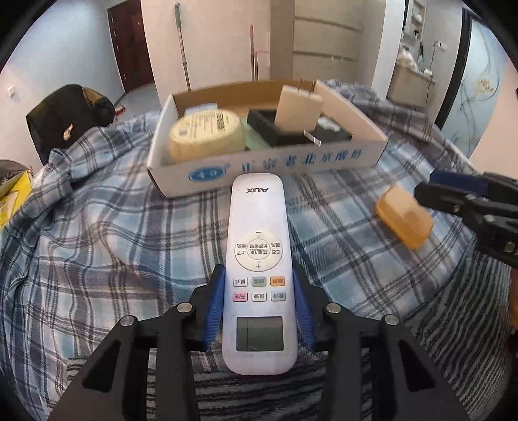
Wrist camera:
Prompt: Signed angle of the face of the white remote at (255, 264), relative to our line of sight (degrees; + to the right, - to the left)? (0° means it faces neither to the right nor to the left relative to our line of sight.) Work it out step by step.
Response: Normal (right, down, forward): x=-0.05, y=-0.63, z=-0.78
Result: -4

